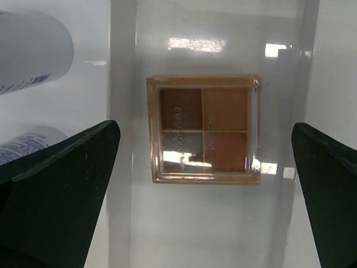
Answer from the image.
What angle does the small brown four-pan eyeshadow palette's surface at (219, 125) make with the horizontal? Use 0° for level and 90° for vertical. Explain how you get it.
Normal (right, down, forward): (-0.24, 0.28, -0.93)
Up: (-0.21, 0.32, -0.92)
Result: 3 degrees
